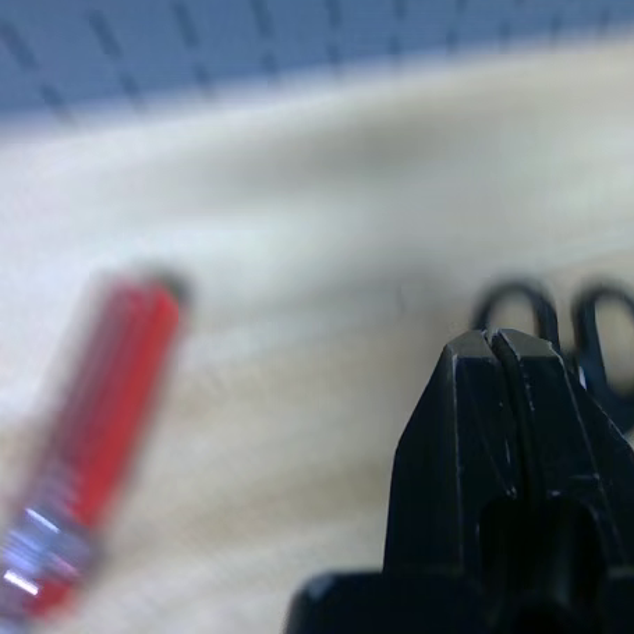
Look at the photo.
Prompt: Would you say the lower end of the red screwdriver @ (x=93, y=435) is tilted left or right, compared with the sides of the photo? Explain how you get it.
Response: Ends: lower (x=16, y=633); upper (x=153, y=277)
Result: left

